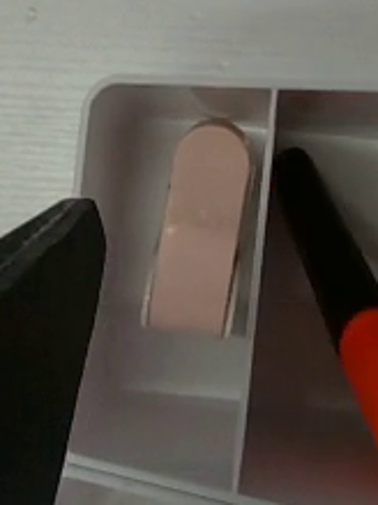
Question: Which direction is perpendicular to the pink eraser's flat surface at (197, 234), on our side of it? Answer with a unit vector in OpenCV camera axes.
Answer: [-0.17, 0.23, -0.96]

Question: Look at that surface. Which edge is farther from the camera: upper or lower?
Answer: Lower

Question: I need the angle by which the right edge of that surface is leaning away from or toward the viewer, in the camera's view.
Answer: 9 degrees toward

